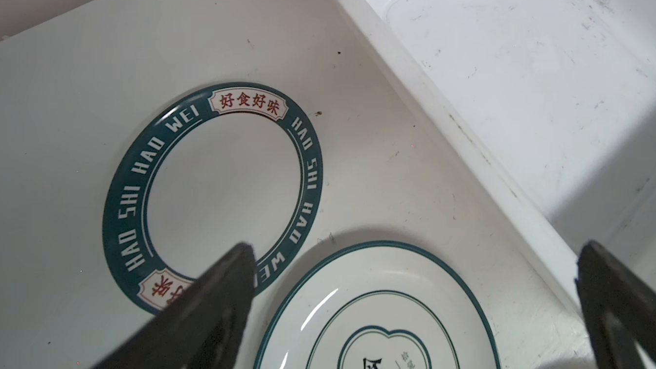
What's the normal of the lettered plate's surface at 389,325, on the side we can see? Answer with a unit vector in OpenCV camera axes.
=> (-0.21, -0.10, -0.97)
